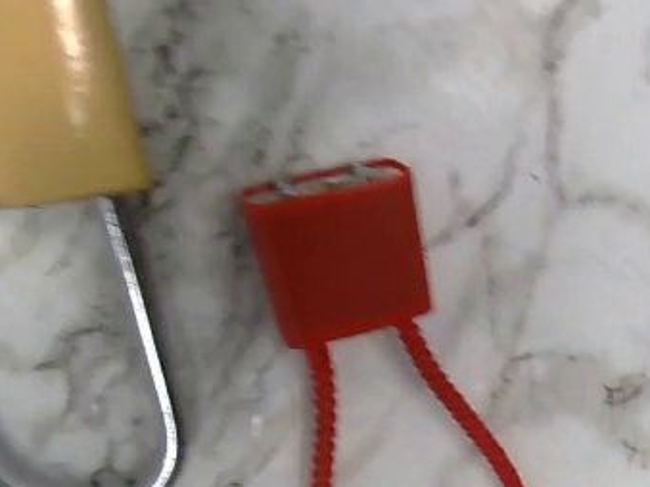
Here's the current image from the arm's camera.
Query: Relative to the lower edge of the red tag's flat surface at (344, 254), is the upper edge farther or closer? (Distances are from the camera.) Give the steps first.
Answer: Normal (right, down, forward): x=0.20, y=0.20, z=-0.96
Result: Closer
